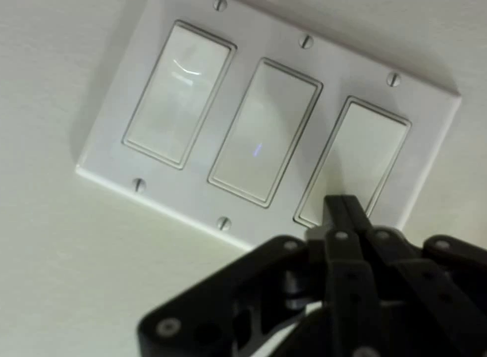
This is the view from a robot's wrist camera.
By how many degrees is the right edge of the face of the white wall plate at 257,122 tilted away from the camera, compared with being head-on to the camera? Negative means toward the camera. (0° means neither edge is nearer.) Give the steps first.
Normal (right, down, forward): [-0.09, 0.01, -1.00]
Result: -3
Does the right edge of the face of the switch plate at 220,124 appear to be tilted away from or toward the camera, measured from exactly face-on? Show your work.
Normal (right, down, forward): [-0.09, 0.01, -1.00]
Result: Toward
